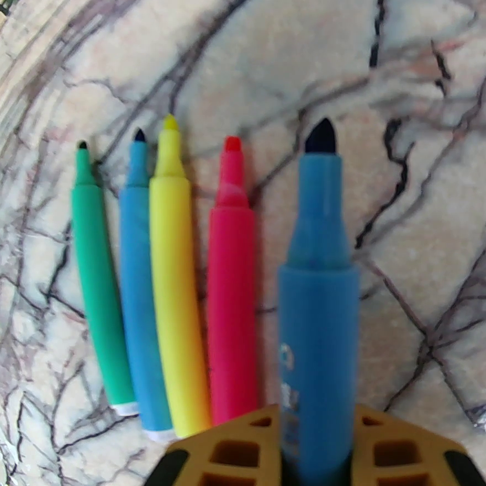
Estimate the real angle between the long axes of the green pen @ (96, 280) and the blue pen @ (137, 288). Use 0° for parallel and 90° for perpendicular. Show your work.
Ends: lower (130, 415); upper (86, 141)
Axis, upper to lower (right, down, forward): x=0.23, y=0.95, z=-0.23
Other ends: upper (138, 129); lower (160, 441)
Other axis, lower to upper: x=-0.07, y=-0.99, z=0.14
Result: 11°
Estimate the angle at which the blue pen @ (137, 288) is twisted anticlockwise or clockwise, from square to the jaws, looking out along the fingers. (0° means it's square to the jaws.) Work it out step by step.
Ends: upper (138, 129); lower (160, 441)
Axis, lower to upper (right, down, forward): x=-0.07, y=-0.99, z=0.14
Fingers: x=0.17, y=-0.54, z=0.82
Result: anticlockwise by 7°
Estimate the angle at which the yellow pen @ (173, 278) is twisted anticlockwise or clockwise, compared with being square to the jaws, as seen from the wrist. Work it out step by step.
Ends: upper (171, 115); lower (195, 436)
Axis, lower to upper (right, down, forward): x=-0.07, y=-0.99, z=0.14
Fingers: x=0.17, y=-0.54, z=0.82
Result: anticlockwise by 7°
